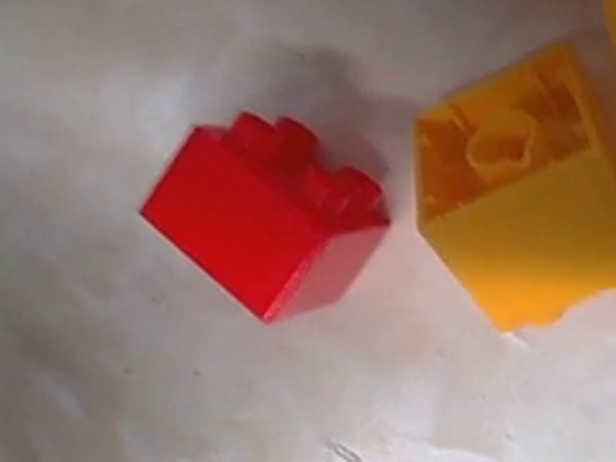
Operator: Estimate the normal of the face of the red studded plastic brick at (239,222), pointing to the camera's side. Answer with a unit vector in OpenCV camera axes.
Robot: [-0.38, 0.08, -0.92]
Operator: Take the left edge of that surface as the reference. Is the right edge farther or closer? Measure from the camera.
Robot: closer
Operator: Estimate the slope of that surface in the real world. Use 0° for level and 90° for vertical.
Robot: 2 degrees
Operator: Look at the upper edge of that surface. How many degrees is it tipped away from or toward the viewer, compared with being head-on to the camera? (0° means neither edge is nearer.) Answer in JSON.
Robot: {"direction": "toward", "degrees": 4}
